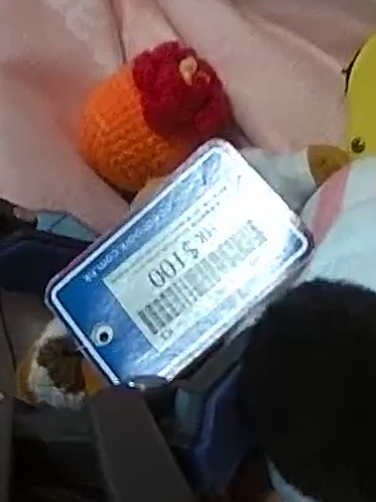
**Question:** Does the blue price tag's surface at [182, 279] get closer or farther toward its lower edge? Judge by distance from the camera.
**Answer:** closer

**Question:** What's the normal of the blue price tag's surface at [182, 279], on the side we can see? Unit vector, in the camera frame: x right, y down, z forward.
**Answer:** [-0.21, -0.31, -0.93]

